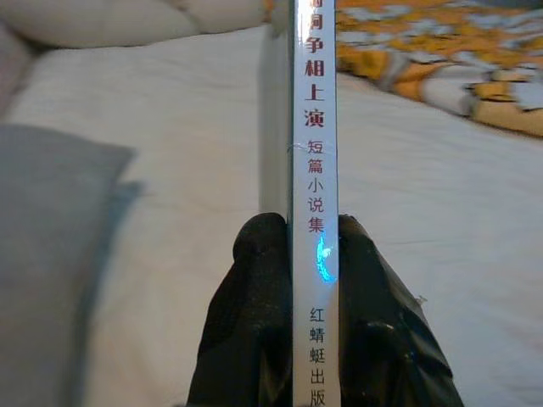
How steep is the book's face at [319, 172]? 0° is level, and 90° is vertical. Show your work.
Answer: Normal (right, down, forward): x=0.07, y=-0.22, z=-0.97
Up: x=0.00, y=-0.77, z=-0.63
Result: 38°
